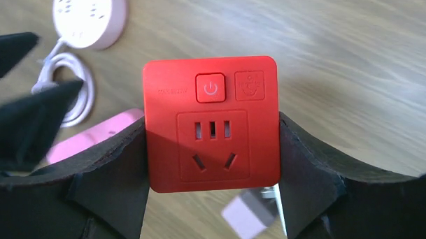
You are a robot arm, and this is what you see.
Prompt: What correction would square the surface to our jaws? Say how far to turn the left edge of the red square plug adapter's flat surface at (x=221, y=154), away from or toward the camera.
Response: Turn it 2° away from the camera

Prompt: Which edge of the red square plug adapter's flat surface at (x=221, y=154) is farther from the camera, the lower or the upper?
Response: The lower edge

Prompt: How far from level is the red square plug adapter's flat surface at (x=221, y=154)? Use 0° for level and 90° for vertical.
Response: 25°

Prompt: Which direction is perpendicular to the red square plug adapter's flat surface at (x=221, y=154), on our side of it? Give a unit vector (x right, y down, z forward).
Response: x=-0.02, y=0.13, z=-0.99

